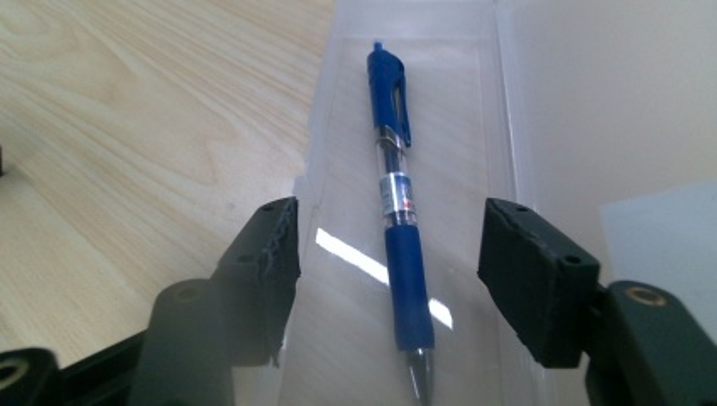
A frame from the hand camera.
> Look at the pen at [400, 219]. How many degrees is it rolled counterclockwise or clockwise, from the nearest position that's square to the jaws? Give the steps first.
Ends: upper [380, 42]; lower [422, 405]
Axis, lower to upper (right, down, forward): (-0.05, -0.89, 0.45)
Fingers: (-0.01, -0.30, 0.96)
Result: 4° counterclockwise
